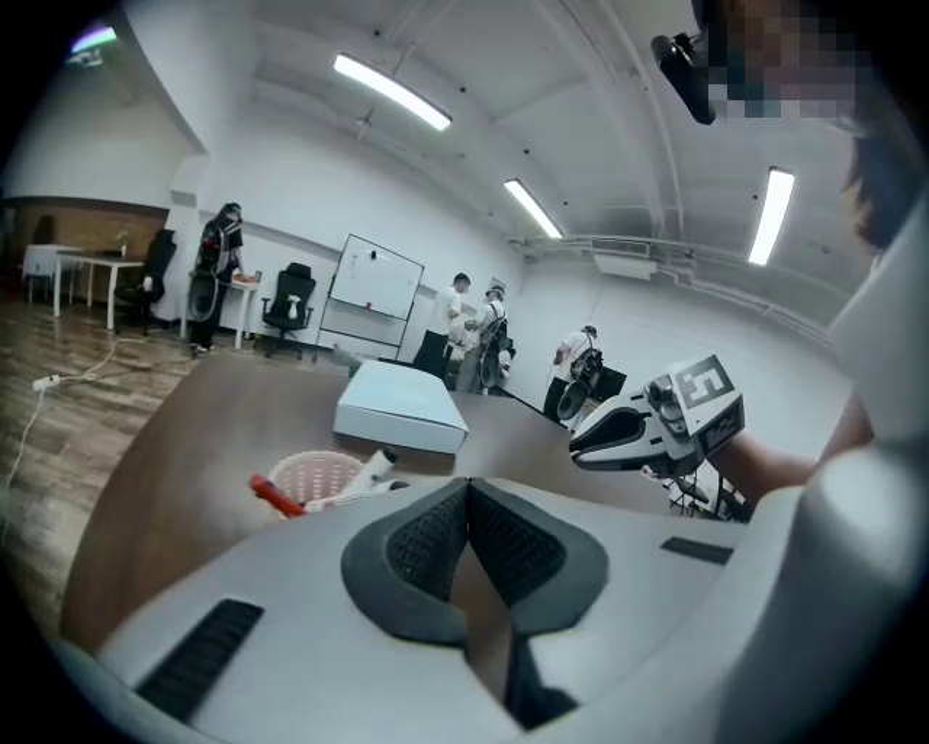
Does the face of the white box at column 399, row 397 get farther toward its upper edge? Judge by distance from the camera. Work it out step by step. Normal (right, down, forward): (0.33, -0.93, -0.19)
Result: Yep
